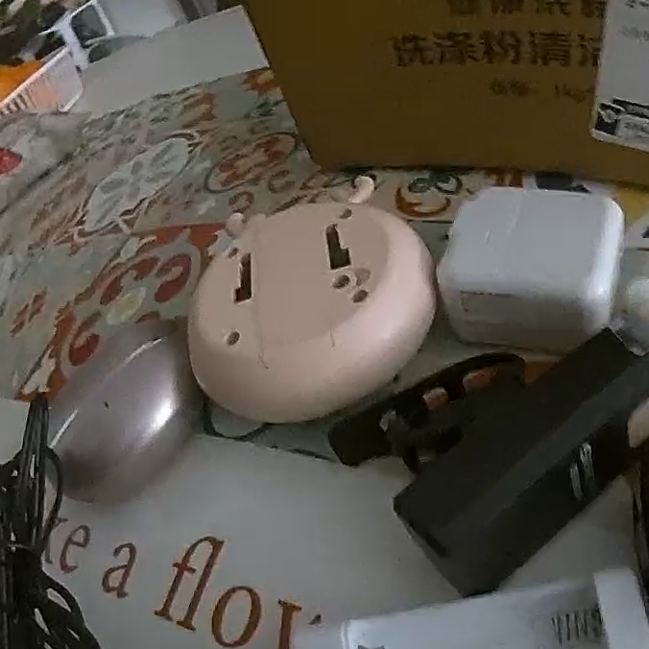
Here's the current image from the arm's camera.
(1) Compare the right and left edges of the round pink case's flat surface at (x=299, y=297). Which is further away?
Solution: left
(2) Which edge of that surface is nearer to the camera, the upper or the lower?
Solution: lower
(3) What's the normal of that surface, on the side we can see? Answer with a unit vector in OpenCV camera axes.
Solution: (-0.32, -0.58, -0.75)
